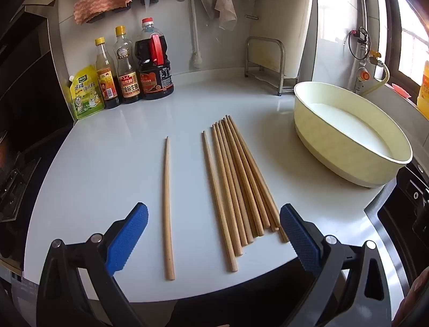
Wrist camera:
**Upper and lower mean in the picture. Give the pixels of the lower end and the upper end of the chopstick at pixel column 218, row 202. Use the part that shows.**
column 234, row 271 and column 203, row 131

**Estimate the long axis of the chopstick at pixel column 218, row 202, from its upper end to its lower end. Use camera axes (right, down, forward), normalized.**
[0.17, 0.69, -0.70]

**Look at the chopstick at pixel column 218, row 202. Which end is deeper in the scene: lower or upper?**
The upper end

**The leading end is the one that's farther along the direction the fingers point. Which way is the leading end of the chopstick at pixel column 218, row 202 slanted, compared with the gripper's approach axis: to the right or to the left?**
To the left

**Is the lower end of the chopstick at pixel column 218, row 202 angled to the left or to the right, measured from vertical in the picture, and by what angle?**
12 degrees to the right

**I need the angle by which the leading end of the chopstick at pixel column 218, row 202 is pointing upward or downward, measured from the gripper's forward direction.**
27 degrees upward

